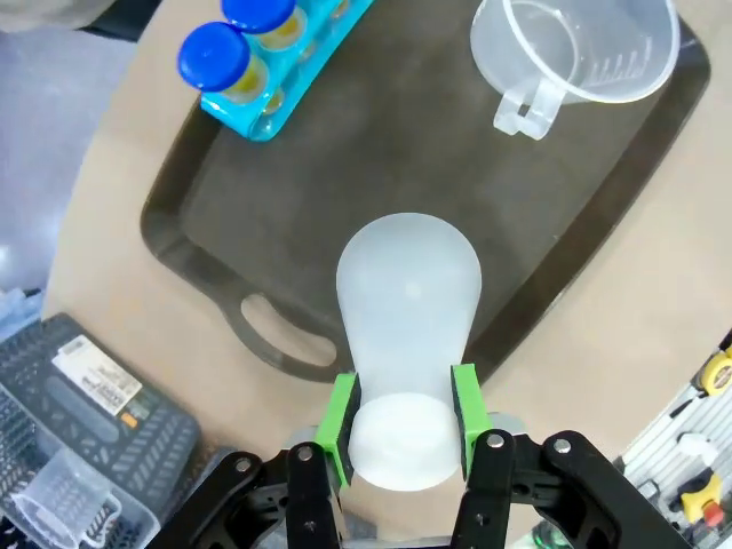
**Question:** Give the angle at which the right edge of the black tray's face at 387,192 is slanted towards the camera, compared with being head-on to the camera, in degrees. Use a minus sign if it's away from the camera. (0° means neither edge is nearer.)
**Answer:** 2

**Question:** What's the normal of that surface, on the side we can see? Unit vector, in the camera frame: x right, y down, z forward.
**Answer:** x=-0.08, y=0.31, z=-0.95

